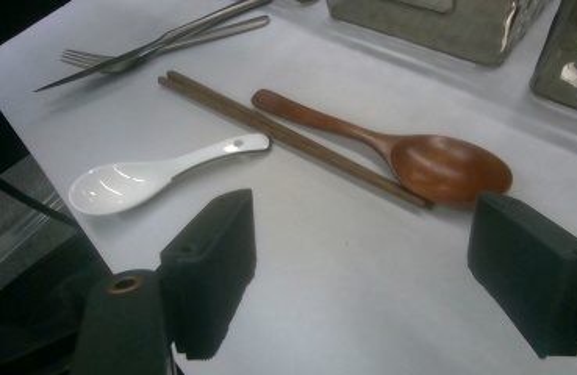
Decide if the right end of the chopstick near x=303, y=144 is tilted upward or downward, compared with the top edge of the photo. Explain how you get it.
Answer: Ends: right x=431, y=206; left x=160, y=74
Result: Down.
